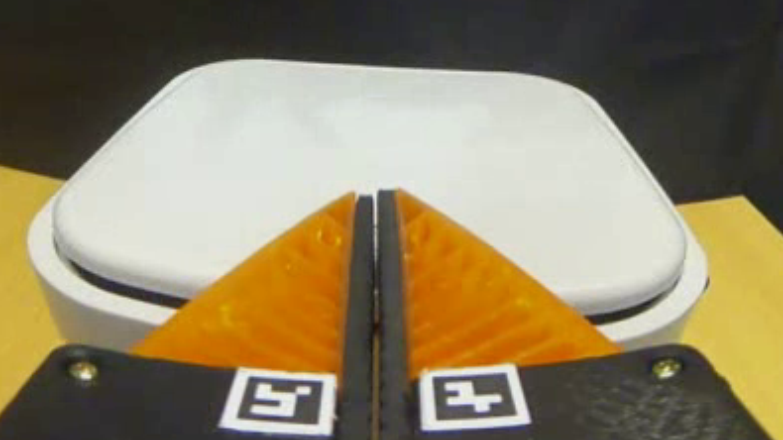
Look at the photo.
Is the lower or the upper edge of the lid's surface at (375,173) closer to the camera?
lower
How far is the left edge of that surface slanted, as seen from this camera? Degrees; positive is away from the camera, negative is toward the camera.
-6
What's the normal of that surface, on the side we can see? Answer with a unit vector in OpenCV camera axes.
[0.07, -0.81, -0.58]
